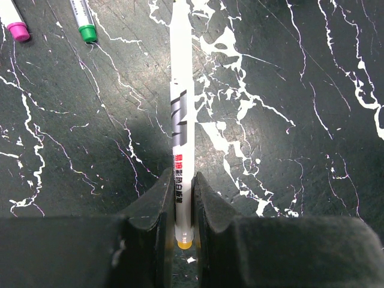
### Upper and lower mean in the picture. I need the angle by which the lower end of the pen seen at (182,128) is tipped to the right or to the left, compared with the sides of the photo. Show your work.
Ends: lower (185,248); upper (179,0)
Result: To the right by 2 degrees.

